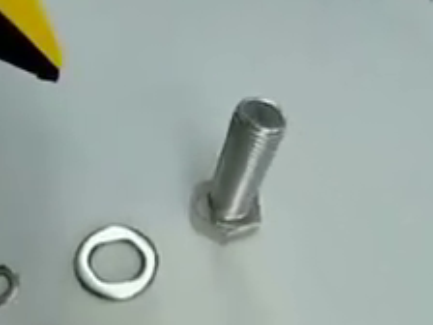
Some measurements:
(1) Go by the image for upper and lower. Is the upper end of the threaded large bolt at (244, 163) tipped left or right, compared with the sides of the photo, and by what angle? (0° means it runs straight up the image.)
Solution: 20° right.
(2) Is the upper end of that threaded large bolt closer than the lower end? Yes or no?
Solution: Yes.
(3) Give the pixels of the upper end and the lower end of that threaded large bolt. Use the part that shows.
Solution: (267, 100) and (220, 226)
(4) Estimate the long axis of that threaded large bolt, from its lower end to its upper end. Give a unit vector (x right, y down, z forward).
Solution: [0.21, -0.71, -0.68]
